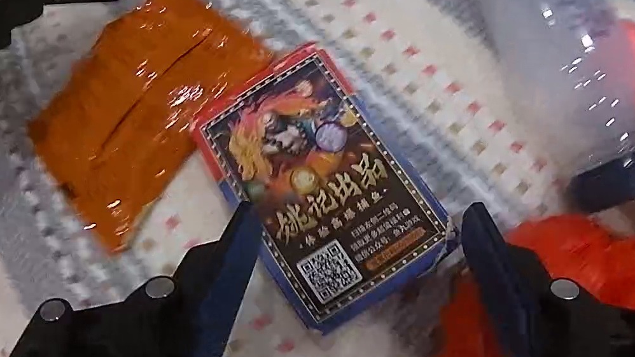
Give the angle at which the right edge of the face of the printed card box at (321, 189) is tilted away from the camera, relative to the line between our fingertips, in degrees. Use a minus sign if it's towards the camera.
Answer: -2
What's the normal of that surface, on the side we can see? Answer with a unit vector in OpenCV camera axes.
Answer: [-0.16, -0.14, -0.98]
